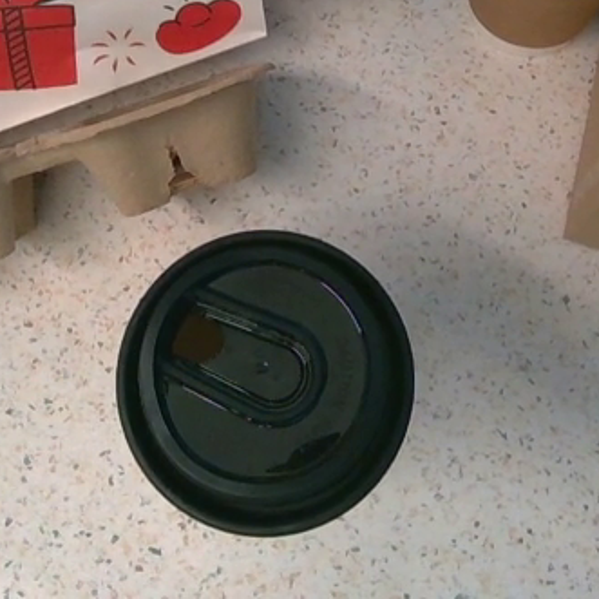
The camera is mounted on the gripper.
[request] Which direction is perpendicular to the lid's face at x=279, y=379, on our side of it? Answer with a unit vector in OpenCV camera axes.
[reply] x=0.05, y=-0.21, z=-0.98
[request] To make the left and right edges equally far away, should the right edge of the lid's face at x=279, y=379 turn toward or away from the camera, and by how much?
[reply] Turn it toward the camera by 1°
